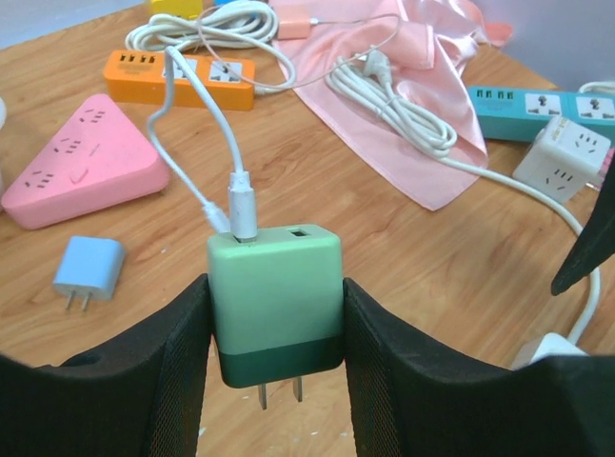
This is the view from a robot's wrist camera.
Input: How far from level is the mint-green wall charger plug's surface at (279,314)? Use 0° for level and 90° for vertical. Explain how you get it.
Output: Normal (right, down, forward): [0.24, 0.16, -0.96]
Up: [0.13, -0.54, -0.83]
Result: 42°
